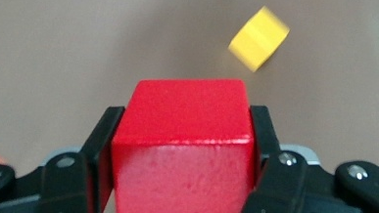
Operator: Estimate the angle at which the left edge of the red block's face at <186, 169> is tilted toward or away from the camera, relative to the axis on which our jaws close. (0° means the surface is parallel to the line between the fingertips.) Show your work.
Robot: Normal (right, down, forward): (-0.08, 0.45, -0.89)
Line between the fingertips: (1.00, -0.01, -0.06)
Result: Away from the camera by 2 degrees.
